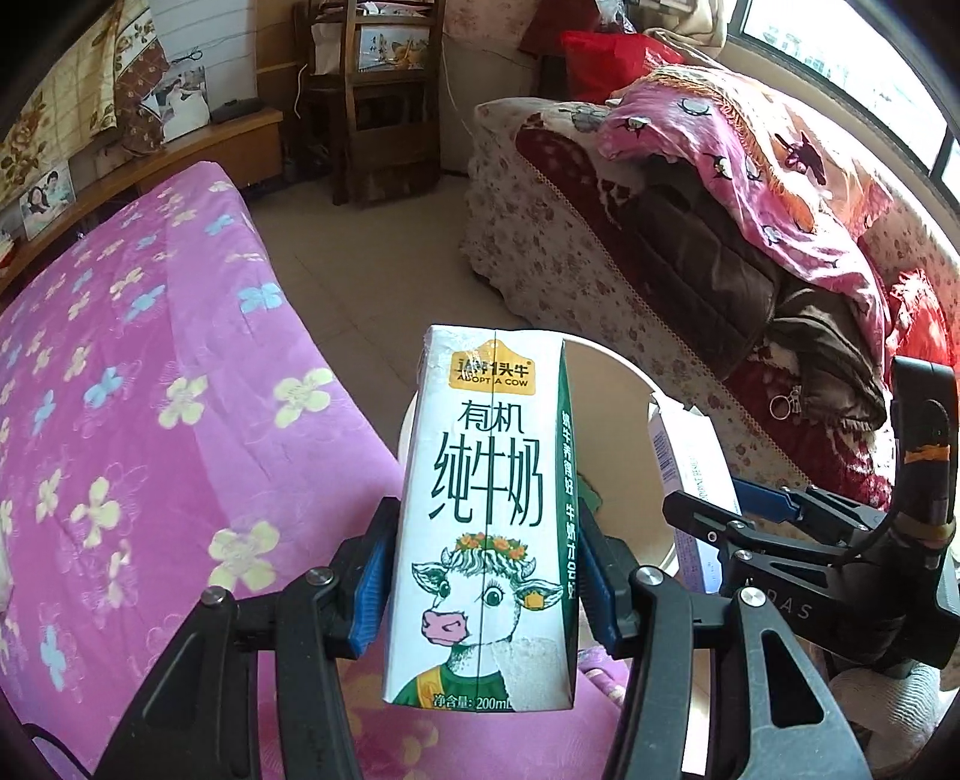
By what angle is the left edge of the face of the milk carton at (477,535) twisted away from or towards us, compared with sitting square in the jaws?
Towards by 2°
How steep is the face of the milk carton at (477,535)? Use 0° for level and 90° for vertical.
10°
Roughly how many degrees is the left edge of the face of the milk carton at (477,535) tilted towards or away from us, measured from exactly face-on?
Towards by 3°
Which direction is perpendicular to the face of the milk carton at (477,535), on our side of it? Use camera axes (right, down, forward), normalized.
[0.05, -0.50, -0.86]
